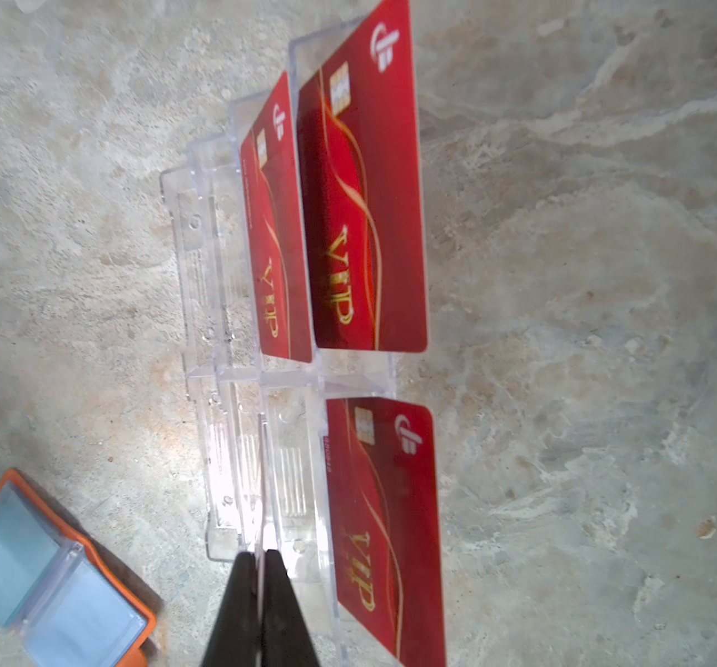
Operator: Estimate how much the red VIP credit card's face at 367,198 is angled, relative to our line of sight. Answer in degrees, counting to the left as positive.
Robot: 47
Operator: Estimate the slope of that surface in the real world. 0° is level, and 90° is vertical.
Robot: 52°
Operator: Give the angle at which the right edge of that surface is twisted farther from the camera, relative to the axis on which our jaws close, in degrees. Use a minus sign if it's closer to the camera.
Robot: -64
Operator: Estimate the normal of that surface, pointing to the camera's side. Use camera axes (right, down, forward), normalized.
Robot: [-0.74, 0.16, -0.65]
